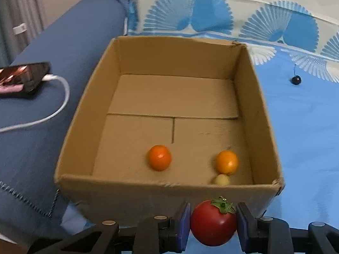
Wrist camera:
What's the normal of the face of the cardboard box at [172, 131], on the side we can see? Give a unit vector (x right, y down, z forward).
x=-0.01, y=-0.65, z=-0.76
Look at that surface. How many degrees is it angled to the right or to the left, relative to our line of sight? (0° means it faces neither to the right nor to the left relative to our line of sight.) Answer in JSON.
{"direction": "left", "degrees": 1}
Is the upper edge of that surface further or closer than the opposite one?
further
